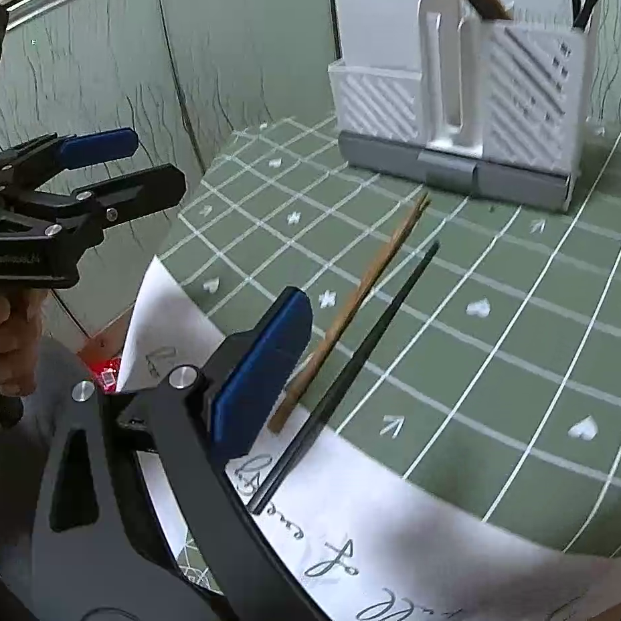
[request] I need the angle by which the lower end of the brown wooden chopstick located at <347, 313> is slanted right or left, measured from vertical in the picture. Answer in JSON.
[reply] {"direction": "left", "degrees": 34}
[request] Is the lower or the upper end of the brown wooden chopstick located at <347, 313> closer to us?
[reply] Lower
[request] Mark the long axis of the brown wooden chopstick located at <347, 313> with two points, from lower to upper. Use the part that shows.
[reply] <270, 431> and <428, 194>
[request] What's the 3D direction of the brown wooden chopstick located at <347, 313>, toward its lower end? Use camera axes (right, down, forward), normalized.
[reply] x=-0.55, y=0.74, z=-0.38
